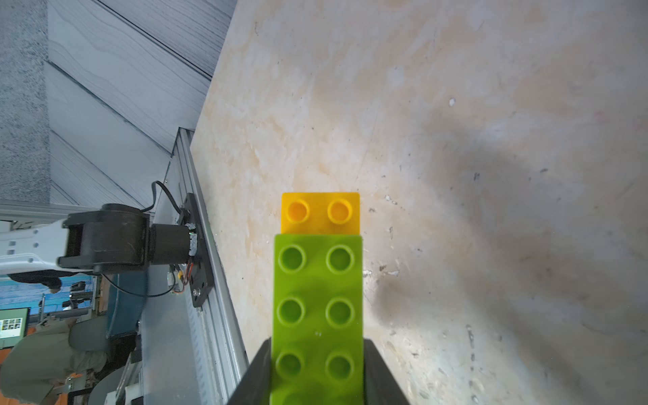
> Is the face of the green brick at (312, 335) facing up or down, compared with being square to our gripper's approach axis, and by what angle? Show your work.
Normal (right, down, forward): (-0.01, -0.10, -0.99)
Fingers: (-0.01, -0.40, 0.92)
Result: 29° up
